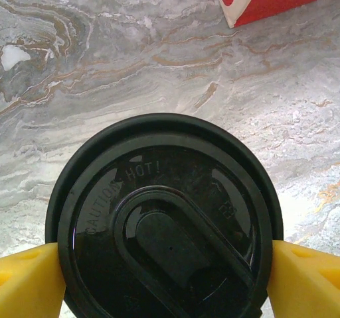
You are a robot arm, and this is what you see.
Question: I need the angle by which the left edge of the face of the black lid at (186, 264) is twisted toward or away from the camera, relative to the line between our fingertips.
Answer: away by 3 degrees

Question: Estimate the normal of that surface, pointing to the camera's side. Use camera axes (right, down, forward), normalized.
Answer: (-0.03, -0.06, -1.00)

